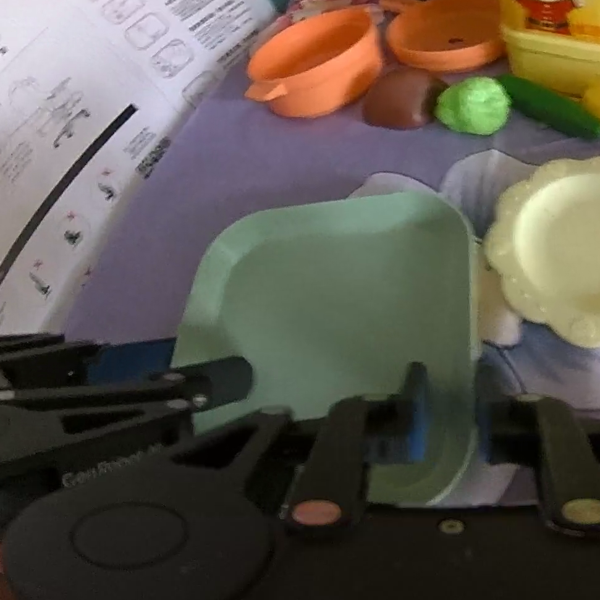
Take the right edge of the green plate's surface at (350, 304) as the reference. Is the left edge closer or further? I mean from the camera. Further
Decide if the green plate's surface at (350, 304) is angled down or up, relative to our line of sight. Up
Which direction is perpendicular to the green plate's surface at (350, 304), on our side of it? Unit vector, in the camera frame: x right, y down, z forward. (-0.43, -0.47, -0.77)
